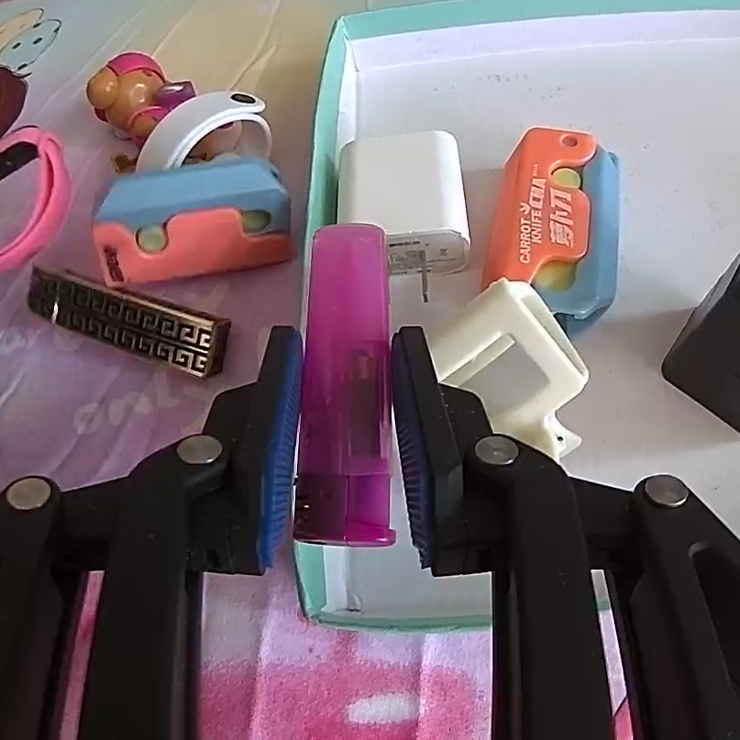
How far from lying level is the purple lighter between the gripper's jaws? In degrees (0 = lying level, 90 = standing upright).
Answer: 3 degrees.
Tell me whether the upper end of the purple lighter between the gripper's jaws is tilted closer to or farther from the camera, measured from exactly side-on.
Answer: Farther.
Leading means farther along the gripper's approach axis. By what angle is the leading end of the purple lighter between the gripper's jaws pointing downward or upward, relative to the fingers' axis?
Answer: Up by 40 degrees.
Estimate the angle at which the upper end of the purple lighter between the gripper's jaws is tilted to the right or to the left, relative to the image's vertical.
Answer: 0 degrees.
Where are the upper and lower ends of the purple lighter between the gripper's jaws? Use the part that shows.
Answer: 345,224 and 343,546
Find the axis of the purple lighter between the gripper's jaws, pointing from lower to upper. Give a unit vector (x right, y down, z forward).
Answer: x=-0.01, y=-0.95, z=0.31
